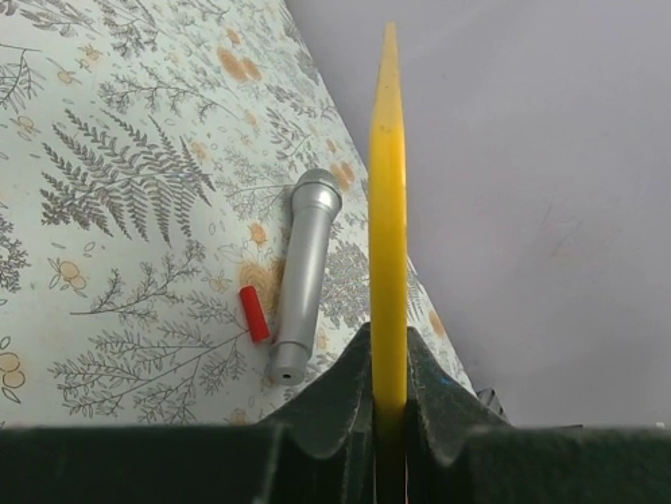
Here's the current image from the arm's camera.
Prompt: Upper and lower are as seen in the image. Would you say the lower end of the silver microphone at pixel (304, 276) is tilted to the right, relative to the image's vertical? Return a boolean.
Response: false

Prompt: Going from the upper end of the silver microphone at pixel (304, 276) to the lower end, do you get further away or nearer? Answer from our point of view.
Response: nearer

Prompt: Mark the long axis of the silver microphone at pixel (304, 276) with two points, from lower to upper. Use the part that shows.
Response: (287, 384) and (320, 169)

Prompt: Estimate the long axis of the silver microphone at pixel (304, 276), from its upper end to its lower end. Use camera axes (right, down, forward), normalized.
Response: [-0.07, 0.69, -0.72]

